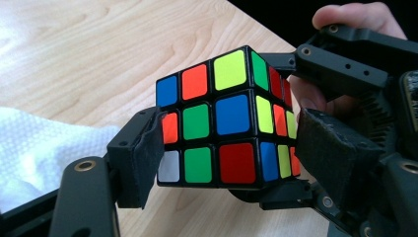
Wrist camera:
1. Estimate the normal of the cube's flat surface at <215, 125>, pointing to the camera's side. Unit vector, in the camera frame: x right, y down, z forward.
x=-0.56, y=-0.18, z=-0.81
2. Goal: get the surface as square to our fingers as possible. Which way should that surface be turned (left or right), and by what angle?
turn it 38° right
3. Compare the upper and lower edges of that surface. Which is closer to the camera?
lower
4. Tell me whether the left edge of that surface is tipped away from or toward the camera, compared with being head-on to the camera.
away
